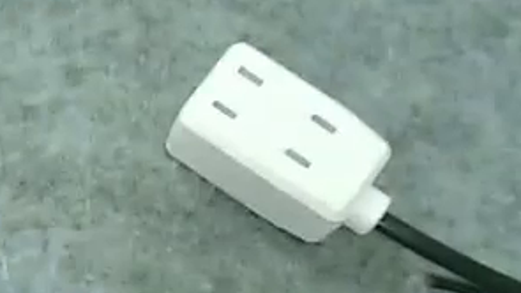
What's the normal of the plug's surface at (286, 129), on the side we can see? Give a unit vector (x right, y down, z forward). [0.28, -0.42, -0.87]
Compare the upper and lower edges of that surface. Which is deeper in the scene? upper
